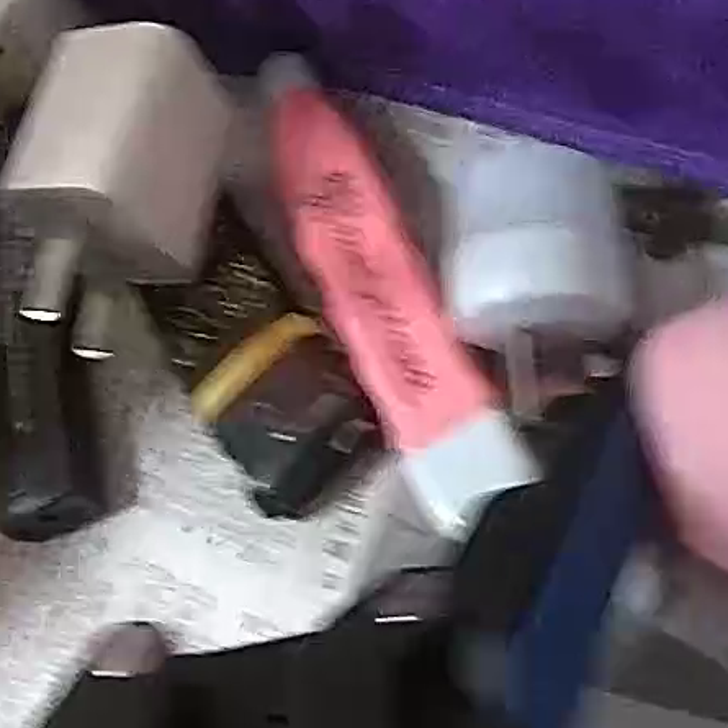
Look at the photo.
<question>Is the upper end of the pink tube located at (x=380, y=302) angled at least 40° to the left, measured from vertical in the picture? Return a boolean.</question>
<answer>false</answer>
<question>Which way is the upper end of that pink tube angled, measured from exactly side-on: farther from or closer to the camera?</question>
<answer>farther</answer>
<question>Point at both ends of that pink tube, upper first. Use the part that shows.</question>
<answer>(x=286, y=82) and (x=492, y=514)</answer>
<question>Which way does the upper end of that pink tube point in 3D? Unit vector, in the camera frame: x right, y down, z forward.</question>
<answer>[-0.37, -0.78, 0.51]</answer>
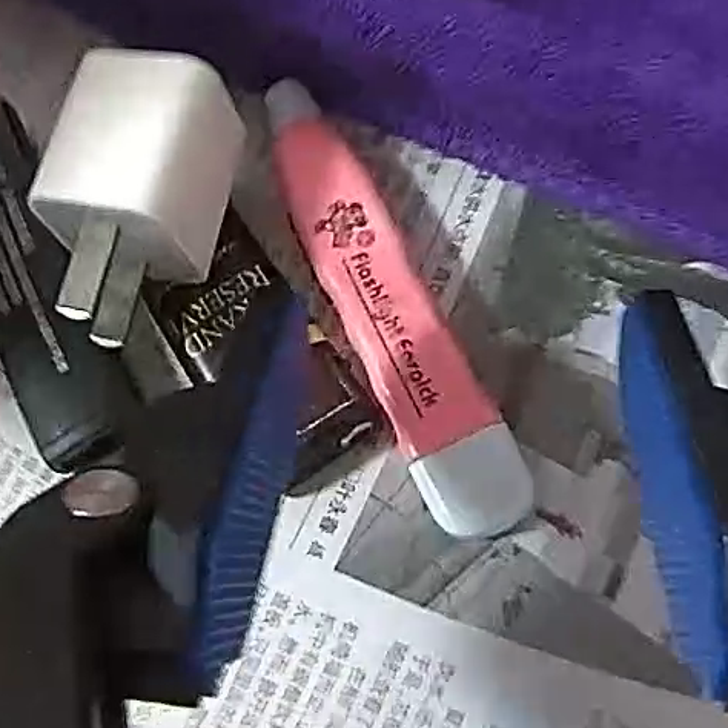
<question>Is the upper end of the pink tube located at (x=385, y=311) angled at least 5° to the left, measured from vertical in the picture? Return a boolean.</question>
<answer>true</answer>
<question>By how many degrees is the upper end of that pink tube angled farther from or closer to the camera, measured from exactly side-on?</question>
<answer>farther by 24°</answer>
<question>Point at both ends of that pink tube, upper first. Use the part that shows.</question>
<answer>(x=274, y=85) and (x=504, y=533)</answer>
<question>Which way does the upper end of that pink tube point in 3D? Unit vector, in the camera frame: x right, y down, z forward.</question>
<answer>[-0.41, -0.85, 0.34]</answer>
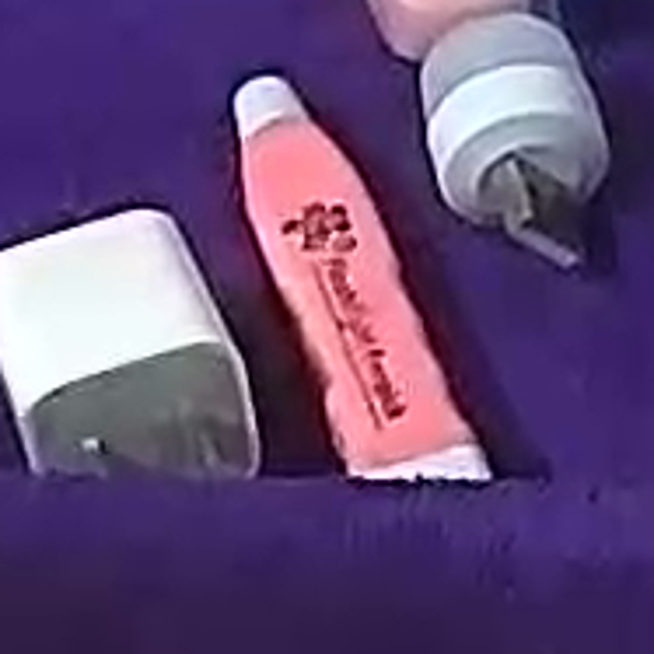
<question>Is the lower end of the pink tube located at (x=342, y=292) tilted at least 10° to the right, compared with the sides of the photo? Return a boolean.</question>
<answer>true</answer>
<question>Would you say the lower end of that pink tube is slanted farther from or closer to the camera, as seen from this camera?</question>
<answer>closer</answer>
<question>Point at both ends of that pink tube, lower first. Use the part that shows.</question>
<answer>(x=423, y=505) and (x=260, y=79)</answer>
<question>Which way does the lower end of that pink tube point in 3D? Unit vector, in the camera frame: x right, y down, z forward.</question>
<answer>[0.26, 0.70, -0.67]</answer>
